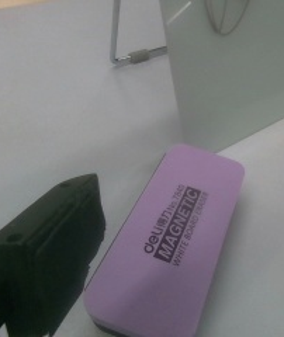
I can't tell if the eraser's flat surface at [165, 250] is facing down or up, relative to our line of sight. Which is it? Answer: Up
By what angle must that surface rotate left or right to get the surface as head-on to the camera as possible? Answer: Turn it left by 3 degrees
